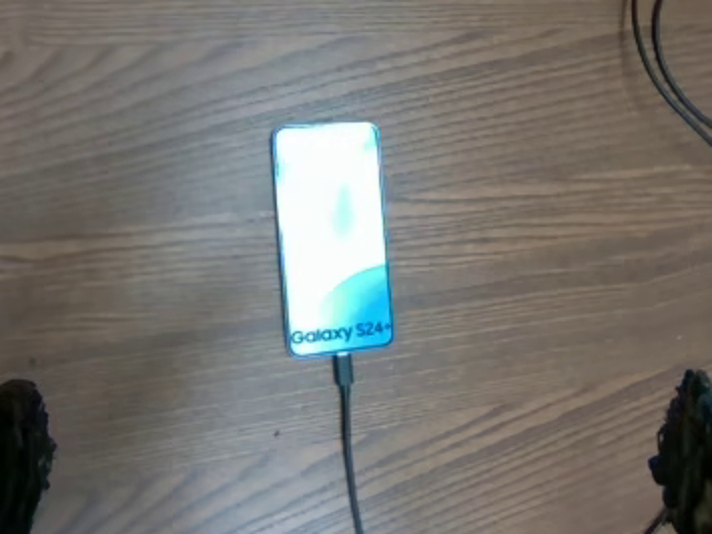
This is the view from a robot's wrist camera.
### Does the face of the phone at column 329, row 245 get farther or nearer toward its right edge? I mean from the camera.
Farther

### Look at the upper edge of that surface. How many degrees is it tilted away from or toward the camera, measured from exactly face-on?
0°

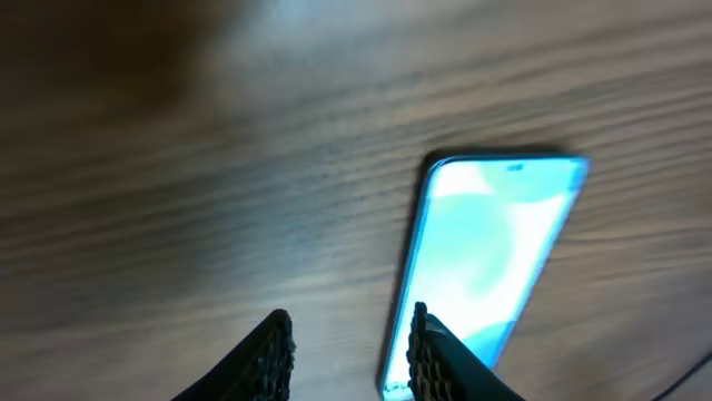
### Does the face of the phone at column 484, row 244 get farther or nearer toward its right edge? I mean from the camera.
Farther

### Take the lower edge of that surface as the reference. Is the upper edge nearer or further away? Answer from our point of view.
Nearer

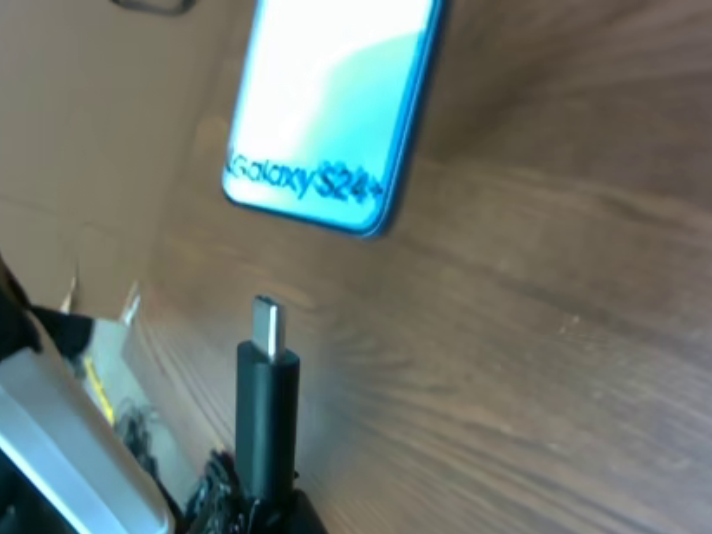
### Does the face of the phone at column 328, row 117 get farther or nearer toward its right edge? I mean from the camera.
Nearer

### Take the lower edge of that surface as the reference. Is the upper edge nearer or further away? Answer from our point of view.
Further away

